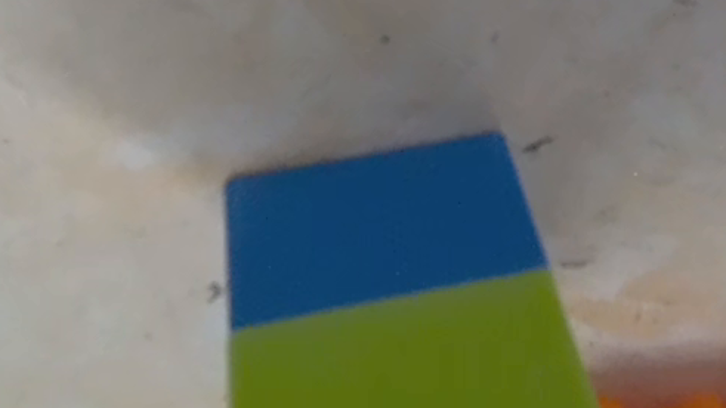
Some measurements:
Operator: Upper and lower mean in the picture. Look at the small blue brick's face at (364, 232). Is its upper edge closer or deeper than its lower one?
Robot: Deeper
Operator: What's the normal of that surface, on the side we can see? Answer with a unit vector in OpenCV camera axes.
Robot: (-0.06, -0.43, -0.90)
